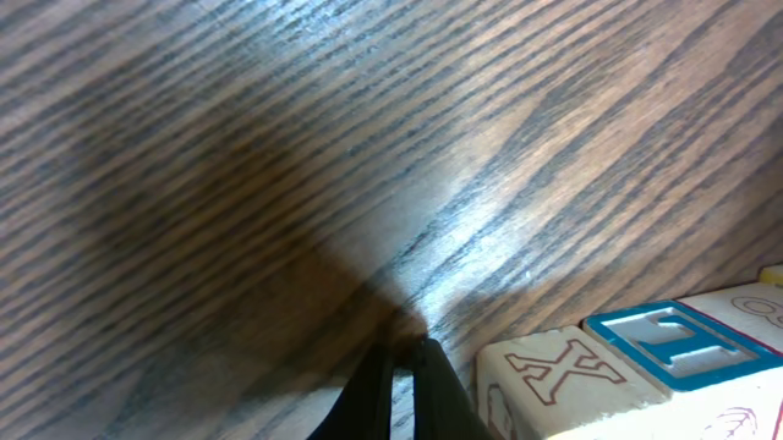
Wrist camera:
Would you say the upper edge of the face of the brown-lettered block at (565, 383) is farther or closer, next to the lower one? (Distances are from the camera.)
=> Farther.
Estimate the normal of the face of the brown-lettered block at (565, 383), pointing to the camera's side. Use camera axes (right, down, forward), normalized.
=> (-0.07, -0.94, -0.33)
